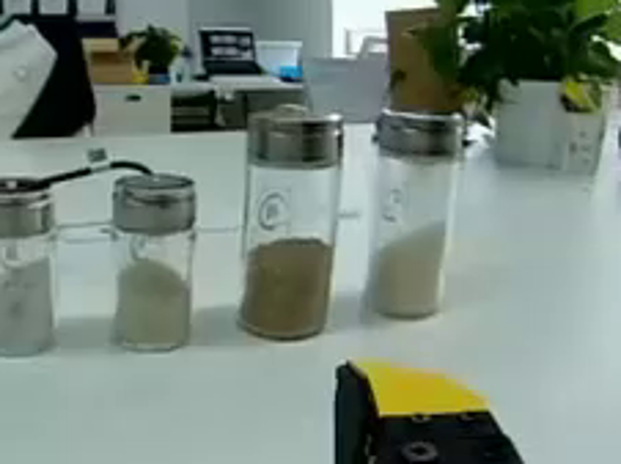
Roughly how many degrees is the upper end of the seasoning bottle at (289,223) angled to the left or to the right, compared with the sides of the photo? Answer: 2 degrees right
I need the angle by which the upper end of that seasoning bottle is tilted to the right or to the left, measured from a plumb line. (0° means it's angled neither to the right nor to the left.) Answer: 2 degrees left
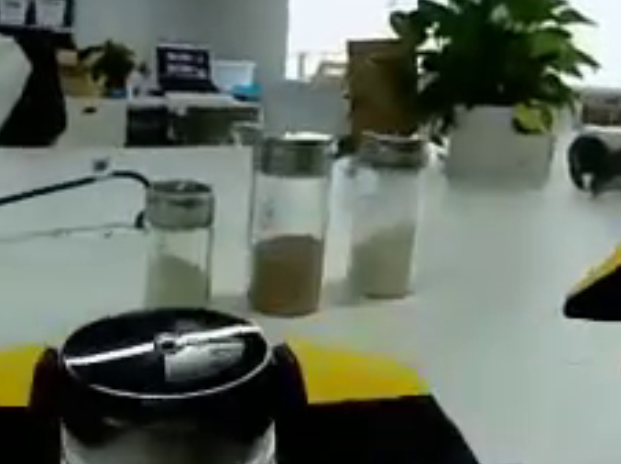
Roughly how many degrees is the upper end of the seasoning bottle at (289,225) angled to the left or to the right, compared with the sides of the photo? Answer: 6 degrees right
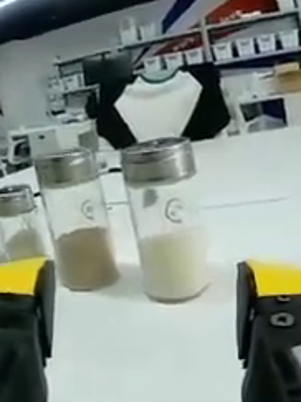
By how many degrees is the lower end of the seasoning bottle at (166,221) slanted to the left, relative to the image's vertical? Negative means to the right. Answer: -10
